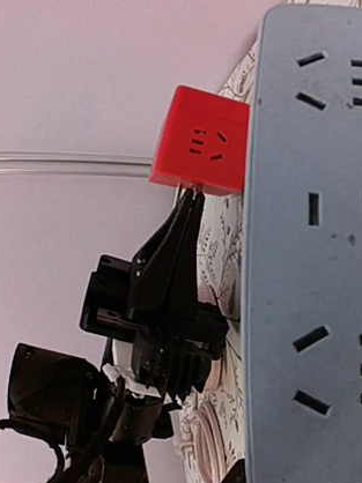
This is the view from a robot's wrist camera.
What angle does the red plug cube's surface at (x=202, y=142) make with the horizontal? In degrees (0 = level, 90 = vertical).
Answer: 87 deg
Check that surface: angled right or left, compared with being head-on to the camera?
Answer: right
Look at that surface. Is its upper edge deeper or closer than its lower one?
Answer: deeper
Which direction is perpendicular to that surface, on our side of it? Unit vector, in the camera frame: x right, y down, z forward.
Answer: [0.10, -0.12, -0.99]
